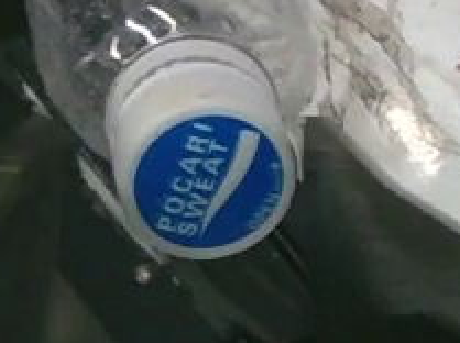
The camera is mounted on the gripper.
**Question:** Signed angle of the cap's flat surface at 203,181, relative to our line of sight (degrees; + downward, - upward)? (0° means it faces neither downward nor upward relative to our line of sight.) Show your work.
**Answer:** Normal (right, down, forward): [0.11, 0.47, -0.88]
Result: 29

